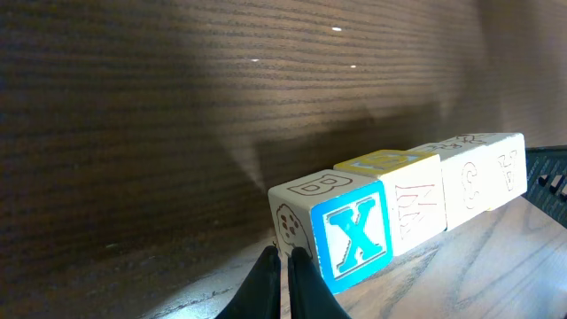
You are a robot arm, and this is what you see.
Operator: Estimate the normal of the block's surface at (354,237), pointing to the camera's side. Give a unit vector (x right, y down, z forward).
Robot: [0.43, 0.06, -0.90]
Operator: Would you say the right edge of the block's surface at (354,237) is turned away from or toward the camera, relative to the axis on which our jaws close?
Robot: Away from the camera
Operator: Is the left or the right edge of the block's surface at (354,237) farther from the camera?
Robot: The right edge
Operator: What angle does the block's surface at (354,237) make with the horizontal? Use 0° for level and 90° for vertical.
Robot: 8 deg
